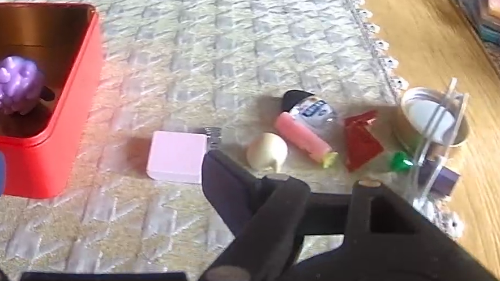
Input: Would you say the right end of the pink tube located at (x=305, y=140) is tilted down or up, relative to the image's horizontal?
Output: down
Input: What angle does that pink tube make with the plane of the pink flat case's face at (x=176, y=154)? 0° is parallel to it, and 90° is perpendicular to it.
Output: 1°
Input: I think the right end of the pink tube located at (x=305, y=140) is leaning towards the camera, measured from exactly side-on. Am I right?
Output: yes
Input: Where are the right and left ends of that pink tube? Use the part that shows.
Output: (x=333, y=161) and (x=276, y=119)
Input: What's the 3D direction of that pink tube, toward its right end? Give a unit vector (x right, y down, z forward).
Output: x=0.71, y=0.56, z=-0.41
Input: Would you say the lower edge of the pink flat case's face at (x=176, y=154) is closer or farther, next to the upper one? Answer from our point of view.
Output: closer
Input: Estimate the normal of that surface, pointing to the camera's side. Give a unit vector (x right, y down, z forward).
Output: x=0.14, y=-0.67, z=-0.73
